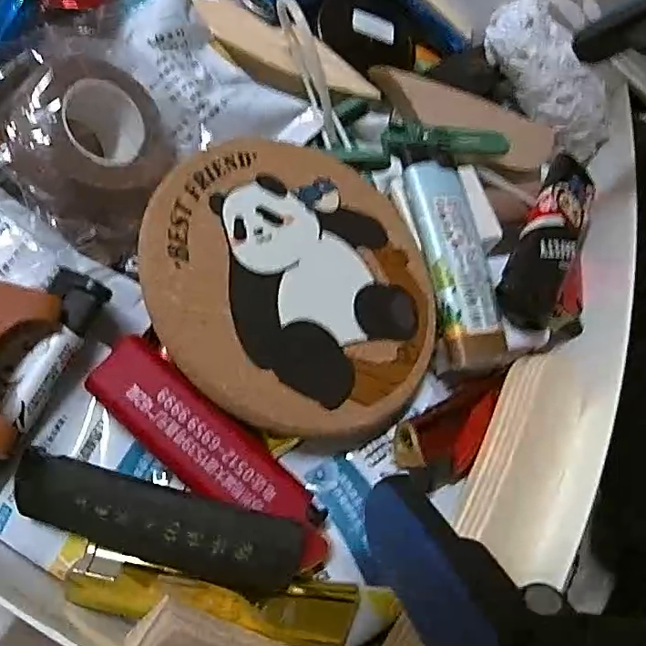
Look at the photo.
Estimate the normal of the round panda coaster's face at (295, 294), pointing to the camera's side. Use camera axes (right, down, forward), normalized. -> x=0.46, y=-0.37, z=-0.81
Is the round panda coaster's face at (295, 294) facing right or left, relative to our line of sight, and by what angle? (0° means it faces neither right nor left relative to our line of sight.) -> Right by 27°.
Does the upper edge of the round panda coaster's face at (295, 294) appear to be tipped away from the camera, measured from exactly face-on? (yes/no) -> Yes.
